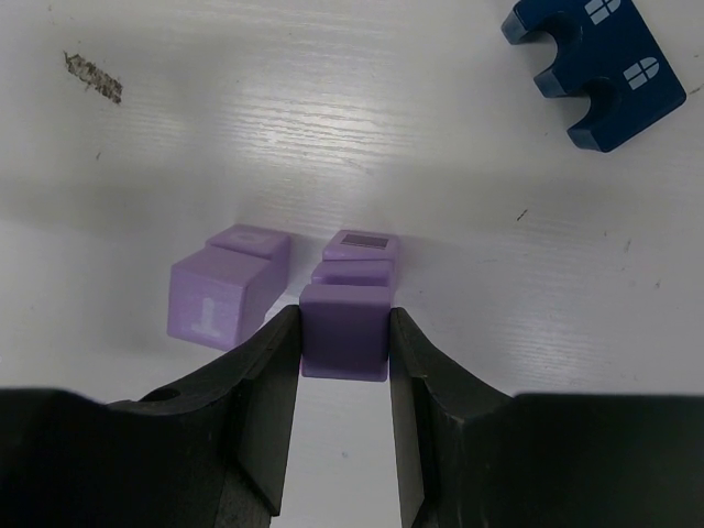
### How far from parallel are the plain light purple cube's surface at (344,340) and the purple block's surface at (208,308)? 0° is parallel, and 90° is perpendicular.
3°.

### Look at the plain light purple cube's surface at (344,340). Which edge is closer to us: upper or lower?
Upper.

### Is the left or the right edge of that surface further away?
Left.

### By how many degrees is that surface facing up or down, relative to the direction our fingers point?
33° up.

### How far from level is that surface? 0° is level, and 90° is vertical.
3°.

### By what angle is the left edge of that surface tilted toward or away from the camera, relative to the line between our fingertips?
6° away.

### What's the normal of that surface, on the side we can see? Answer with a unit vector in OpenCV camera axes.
[-0.13, 0.30, -0.95]

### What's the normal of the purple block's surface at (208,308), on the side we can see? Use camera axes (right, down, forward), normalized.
[-0.18, 0.29, -0.94]

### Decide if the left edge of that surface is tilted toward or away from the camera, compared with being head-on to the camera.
Away.

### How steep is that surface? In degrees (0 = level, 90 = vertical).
1°.

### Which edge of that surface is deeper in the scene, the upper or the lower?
Lower.

